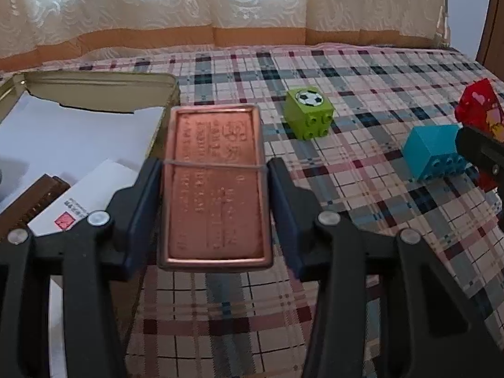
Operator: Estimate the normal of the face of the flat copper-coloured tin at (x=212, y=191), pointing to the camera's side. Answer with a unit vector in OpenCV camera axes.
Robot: (0.08, -0.36, -0.93)
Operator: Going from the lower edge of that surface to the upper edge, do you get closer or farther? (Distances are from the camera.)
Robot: Farther.
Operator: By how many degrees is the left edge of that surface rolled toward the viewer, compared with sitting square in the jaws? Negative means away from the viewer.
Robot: -3
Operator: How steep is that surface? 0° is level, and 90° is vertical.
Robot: 18 degrees.
